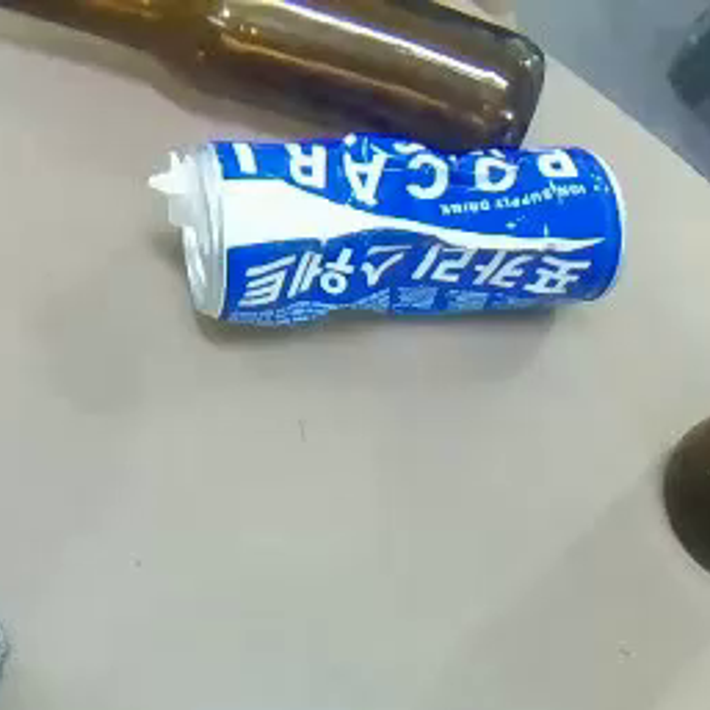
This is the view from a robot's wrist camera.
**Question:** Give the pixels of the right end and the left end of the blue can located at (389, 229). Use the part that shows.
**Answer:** (622, 238) and (156, 237)

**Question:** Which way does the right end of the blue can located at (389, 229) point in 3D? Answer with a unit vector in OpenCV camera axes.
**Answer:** [0.94, -0.05, 0.32]

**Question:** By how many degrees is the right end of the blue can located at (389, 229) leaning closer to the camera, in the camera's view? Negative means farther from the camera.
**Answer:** -22

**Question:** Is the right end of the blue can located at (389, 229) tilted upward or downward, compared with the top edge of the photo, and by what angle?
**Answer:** 0 degrees

